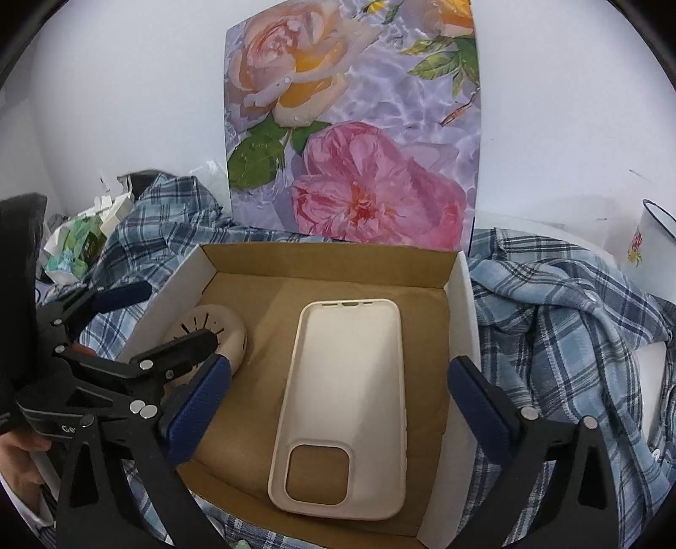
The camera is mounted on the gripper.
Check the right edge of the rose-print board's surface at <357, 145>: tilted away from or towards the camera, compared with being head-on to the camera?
towards the camera
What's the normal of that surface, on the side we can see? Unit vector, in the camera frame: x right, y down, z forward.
[-0.47, 0.41, -0.78]
